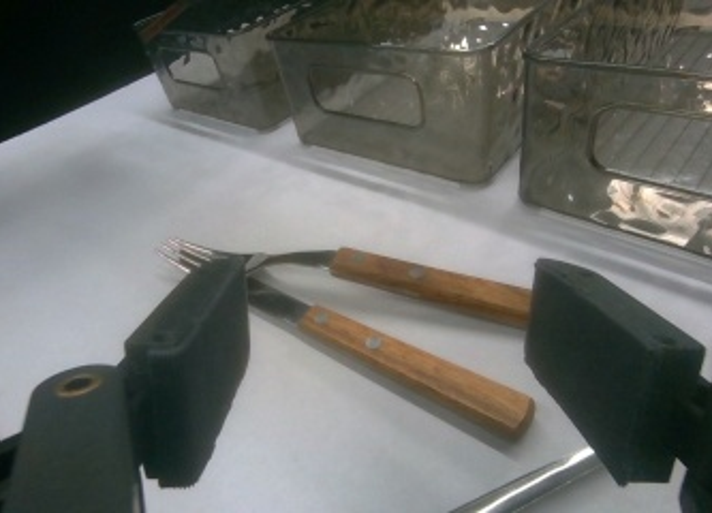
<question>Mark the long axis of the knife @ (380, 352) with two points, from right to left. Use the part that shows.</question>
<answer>(529, 423) and (245, 287)</answer>
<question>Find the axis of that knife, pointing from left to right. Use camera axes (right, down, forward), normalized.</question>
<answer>(0.77, 0.26, -0.58)</answer>
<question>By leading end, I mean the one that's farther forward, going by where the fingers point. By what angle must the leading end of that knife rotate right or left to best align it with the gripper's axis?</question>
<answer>turn it 49° right</answer>
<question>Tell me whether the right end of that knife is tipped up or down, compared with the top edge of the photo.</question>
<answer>down</answer>
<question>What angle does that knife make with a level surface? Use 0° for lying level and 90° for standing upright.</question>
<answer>3°</answer>
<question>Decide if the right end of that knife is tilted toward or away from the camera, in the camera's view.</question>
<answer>toward the camera</answer>
